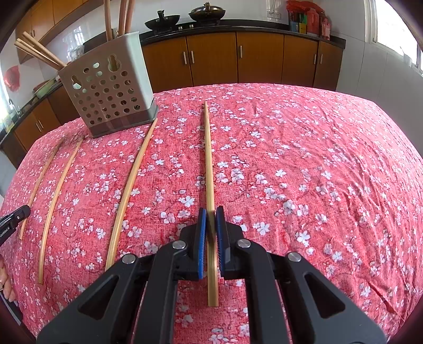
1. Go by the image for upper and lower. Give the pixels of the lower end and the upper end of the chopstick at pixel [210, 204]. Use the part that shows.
[214, 306] and [206, 101]
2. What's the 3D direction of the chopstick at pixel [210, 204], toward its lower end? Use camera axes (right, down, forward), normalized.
(0.04, 0.77, -0.64)
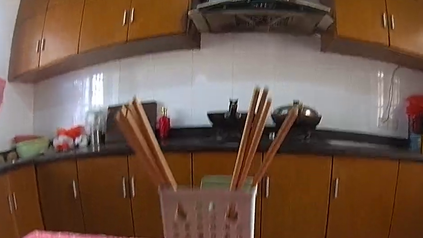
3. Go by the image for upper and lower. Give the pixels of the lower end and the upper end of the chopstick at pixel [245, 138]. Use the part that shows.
[232, 190] and [258, 87]
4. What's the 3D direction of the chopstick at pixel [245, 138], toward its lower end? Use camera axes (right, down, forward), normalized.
(-0.19, 0.97, 0.18)
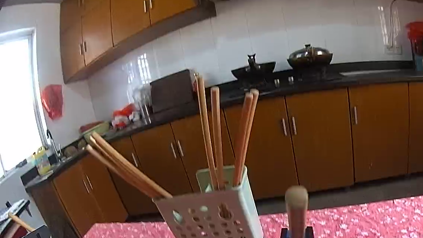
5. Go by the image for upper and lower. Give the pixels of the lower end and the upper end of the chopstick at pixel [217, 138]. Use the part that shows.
[222, 189] and [215, 86]
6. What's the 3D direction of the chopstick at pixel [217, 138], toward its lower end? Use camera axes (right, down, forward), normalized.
(0.07, 0.89, 0.45)
